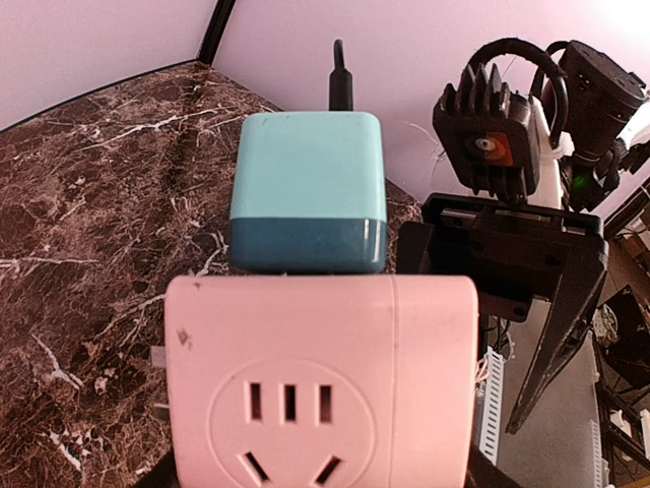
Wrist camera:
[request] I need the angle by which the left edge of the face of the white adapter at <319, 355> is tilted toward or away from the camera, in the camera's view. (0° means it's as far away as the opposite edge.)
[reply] away by 2°
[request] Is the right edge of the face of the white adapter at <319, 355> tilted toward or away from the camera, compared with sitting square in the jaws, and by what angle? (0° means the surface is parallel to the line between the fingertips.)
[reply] toward by 2°
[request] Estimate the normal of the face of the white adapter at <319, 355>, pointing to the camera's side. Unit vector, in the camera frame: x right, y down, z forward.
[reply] [-0.02, -0.15, -0.99]
